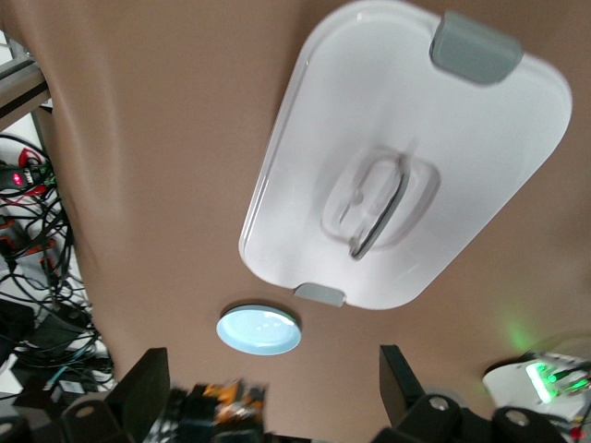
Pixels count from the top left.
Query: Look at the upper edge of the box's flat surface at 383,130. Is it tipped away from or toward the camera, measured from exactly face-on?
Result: Toward.
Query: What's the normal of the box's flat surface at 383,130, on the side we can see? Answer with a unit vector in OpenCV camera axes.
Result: (-0.07, 0.66, -0.74)
